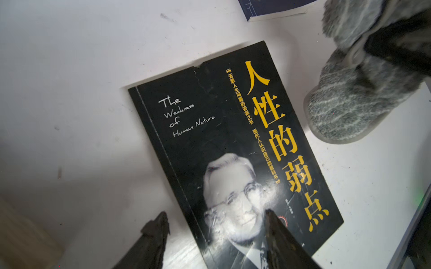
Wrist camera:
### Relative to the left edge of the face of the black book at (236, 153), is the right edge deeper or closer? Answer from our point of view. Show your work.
Normal (right, down, forward): [0.31, -0.14, -0.94]
Result: Deeper

